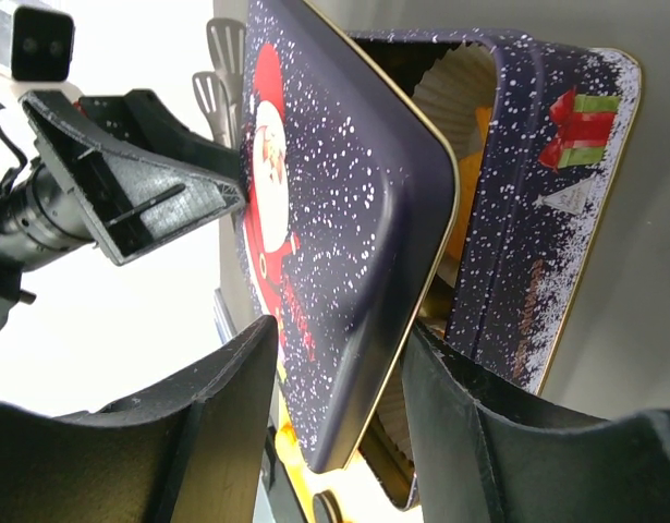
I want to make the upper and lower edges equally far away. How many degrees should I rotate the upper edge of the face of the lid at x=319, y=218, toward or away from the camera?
turn it away from the camera by 4°

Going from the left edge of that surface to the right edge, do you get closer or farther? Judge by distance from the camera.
closer

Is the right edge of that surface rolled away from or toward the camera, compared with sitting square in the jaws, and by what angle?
toward the camera by 66°

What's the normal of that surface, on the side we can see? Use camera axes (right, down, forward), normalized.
(-0.92, 0.06, -0.39)

